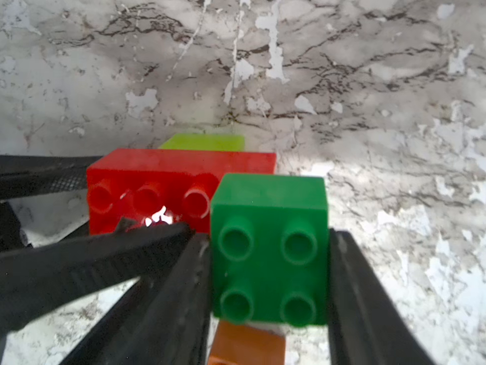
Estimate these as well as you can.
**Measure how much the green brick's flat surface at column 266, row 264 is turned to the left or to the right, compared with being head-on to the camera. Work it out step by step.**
Normal (right, down, forward): x=-0.18, y=0.33, z=-0.93
Result: 8 degrees to the left

